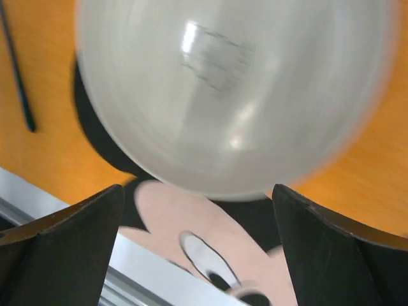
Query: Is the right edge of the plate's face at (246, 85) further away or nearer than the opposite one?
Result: Nearer
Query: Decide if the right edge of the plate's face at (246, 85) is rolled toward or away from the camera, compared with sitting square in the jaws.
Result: Toward the camera
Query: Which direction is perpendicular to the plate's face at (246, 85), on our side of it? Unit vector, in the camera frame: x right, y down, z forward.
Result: [-0.34, 0.34, -0.88]
